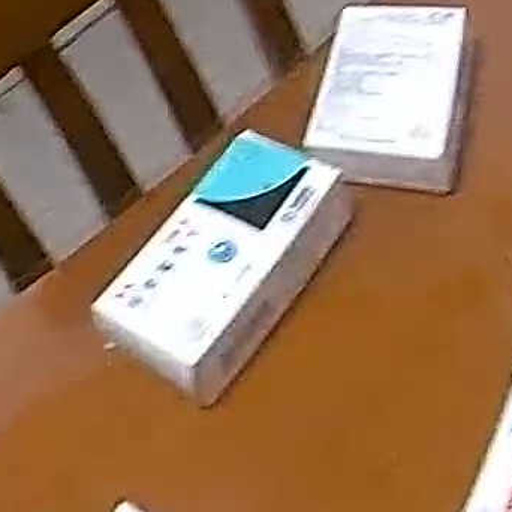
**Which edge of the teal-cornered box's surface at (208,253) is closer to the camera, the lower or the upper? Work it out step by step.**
Normal (right, down, forward): (-0.21, -0.68, -0.70)
Result: the lower edge

